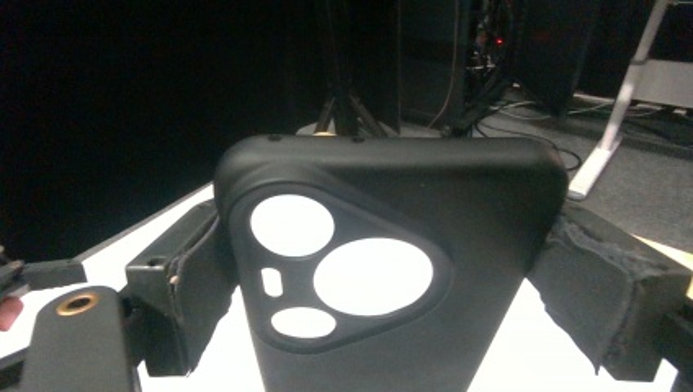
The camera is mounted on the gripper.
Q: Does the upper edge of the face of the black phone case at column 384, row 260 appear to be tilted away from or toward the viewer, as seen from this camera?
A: Toward.
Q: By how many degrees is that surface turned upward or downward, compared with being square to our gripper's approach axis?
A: Down by 11°.
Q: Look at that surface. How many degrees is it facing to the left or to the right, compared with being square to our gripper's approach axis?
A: Right by 2°.
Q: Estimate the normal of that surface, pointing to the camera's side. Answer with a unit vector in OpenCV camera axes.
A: (0.03, 0.48, -0.88)
